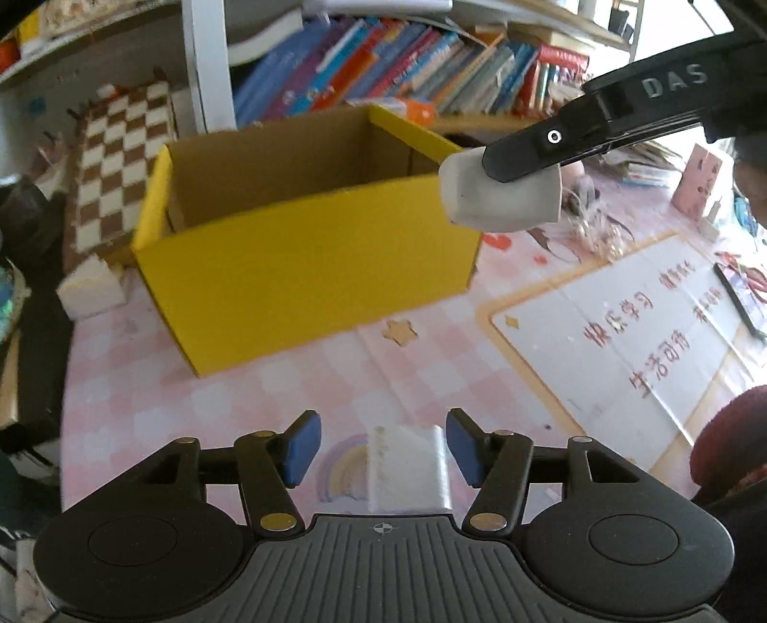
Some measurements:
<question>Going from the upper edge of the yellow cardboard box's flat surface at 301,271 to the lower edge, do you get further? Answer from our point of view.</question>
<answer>Yes</answer>
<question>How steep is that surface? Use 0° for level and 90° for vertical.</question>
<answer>90°</answer>
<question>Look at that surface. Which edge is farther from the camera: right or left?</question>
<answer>Right</answer>
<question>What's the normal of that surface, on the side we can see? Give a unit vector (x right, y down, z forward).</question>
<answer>[0.43, 0.66, -0.61]</answer>
